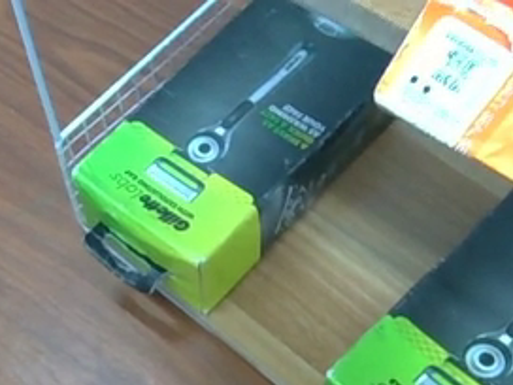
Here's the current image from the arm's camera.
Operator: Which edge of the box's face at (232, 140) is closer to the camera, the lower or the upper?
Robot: lower
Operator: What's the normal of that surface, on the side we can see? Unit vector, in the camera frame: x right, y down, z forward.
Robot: x=0.00, y=-0.60, z=-0.80
